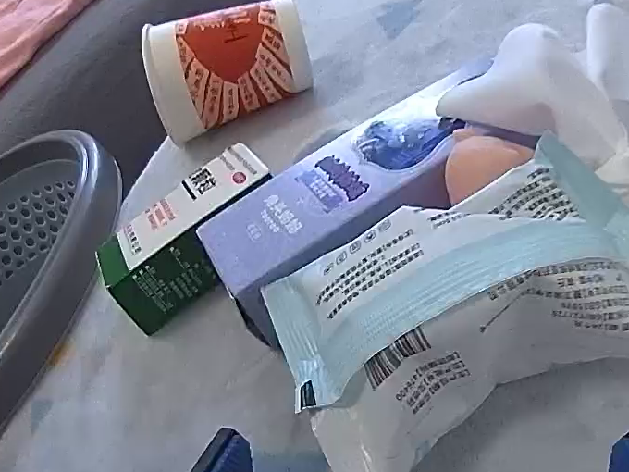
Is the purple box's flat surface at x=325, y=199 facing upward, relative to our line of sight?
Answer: yes
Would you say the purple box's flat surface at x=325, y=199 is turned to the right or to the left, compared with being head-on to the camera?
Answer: left
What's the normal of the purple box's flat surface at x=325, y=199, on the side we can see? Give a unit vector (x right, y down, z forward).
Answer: x=-0.34, y=-0.67, z=-0.66
